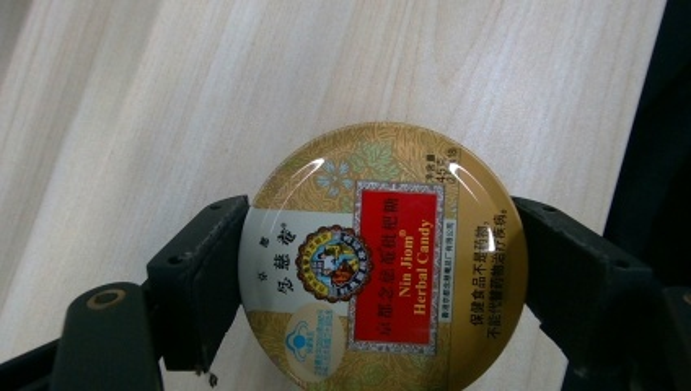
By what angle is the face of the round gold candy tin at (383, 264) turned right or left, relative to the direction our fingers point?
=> Left by 2 deg
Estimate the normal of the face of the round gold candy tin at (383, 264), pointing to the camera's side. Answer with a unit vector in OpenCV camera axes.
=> x=-0.03, y=-0.03, z=-1.00
